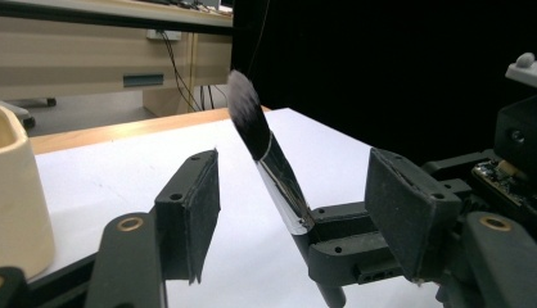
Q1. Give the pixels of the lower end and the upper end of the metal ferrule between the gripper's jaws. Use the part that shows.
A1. (305, 233) and (262, 137)

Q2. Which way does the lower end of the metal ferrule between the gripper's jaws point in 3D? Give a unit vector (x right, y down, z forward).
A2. x=0.33, y=0.72, z=0.61

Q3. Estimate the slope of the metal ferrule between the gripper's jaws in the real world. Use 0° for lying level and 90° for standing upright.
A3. 59°.

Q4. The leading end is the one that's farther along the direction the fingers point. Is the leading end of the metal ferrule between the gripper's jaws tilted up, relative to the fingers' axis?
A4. No.

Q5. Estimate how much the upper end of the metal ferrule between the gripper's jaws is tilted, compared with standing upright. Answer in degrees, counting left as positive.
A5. 27

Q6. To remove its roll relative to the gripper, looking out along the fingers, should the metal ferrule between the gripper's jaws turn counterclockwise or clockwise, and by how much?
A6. Turn it 21° clockwise.

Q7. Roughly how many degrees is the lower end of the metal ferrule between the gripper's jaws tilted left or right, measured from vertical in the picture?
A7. 24° right.

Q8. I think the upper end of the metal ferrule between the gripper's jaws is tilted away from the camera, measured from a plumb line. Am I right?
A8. No.

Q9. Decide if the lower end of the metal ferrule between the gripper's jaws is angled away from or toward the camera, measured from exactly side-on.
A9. Away.

